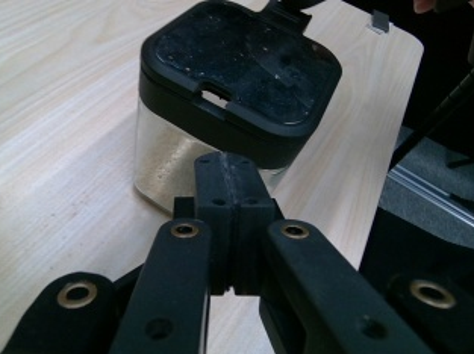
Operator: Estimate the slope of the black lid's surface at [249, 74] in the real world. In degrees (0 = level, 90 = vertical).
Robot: 2 degrees.
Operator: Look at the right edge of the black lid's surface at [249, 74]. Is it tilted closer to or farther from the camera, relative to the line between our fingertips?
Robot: Farther.
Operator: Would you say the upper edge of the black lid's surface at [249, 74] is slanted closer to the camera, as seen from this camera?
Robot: No.
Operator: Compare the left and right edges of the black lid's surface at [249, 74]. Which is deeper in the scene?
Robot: Right.
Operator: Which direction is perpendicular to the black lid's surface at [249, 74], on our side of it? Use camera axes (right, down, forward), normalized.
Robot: (0.31, -0.55, -0.77)
